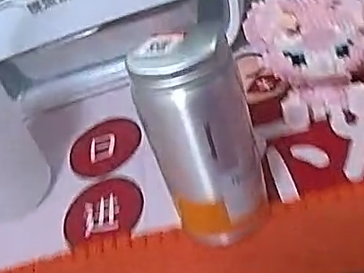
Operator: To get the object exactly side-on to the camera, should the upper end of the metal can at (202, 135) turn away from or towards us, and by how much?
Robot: turn it 31° away from us
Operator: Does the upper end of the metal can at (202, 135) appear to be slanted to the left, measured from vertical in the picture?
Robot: yes
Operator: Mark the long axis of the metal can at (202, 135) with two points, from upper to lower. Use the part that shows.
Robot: (177, 28) and (228, 243)
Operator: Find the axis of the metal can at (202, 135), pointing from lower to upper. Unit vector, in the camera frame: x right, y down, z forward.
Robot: [-0.23, -0.84, -0.49]
